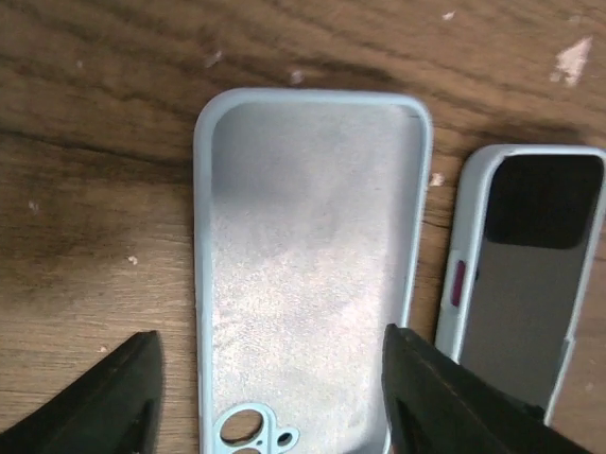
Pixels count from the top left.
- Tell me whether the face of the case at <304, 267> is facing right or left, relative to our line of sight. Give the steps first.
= Normal (right, down, forward): [0.42, 0.30, -0.86]
Result: right
